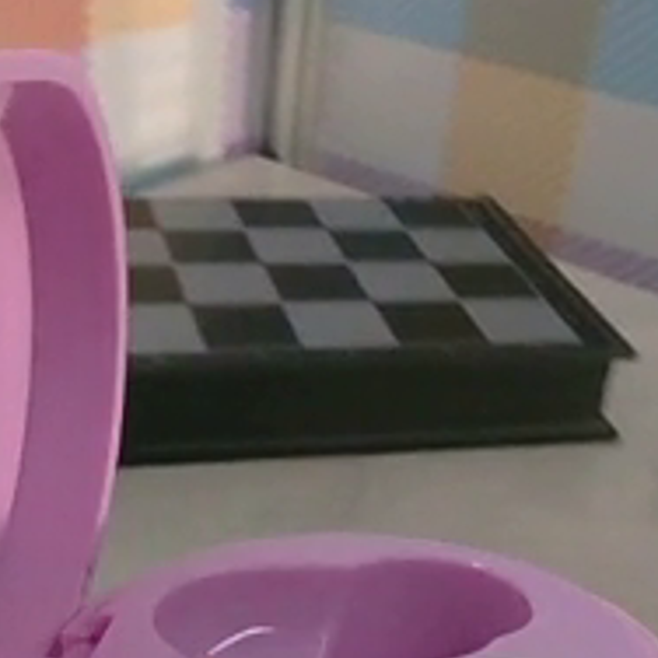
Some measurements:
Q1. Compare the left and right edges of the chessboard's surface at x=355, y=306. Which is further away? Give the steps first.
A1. Normal (right, down, forward): (0.10, -0.89, -0.44)
Result: the right edge

